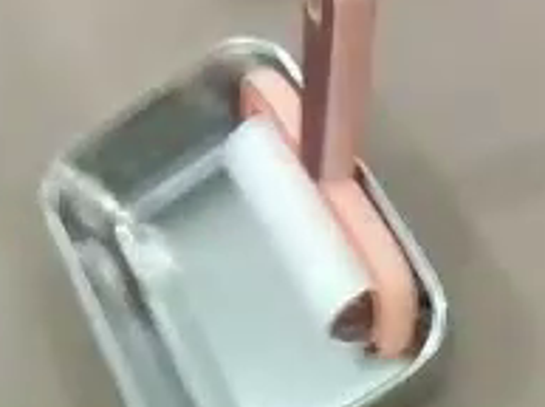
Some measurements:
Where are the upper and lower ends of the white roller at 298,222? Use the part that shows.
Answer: 239,125 and 355,321
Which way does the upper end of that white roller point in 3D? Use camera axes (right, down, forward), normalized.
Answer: [-0.43, -0.75, 0.51]
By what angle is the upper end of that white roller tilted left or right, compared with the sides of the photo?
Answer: 31° left
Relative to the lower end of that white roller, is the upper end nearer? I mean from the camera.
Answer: nope
